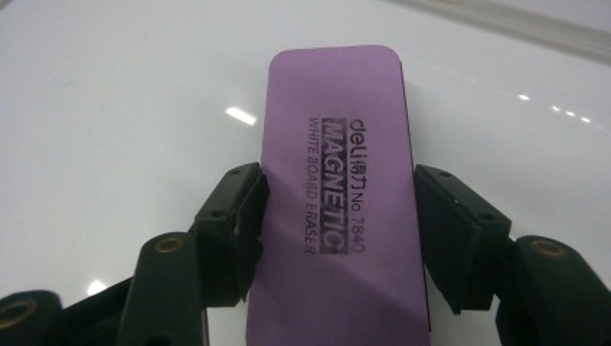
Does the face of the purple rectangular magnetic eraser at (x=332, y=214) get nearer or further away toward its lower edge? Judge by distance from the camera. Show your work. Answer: Normal (right, down, forward): (-0.10, -0.33, -0.94)
Result: nearer
